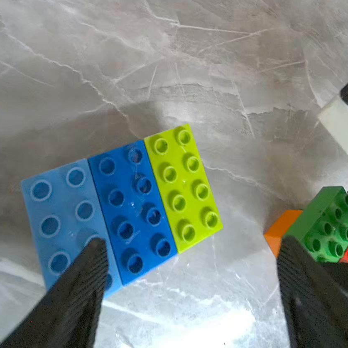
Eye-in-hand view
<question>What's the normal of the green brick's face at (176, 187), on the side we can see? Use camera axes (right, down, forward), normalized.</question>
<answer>x=0.34, y=-0.06, z=-0.94</answer>
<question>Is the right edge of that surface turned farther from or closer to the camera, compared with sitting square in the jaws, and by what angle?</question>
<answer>23° farther</answer>
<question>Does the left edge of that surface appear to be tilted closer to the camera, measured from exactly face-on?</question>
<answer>yes</answer>
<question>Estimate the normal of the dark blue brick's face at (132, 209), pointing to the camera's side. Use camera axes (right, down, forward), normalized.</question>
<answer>x=0.33, y=-0.09, z=-0.94</answer>
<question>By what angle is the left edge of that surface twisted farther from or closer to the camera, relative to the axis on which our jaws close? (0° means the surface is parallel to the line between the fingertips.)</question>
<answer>23° closer</answer>
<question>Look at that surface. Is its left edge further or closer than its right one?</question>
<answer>closer</answer>
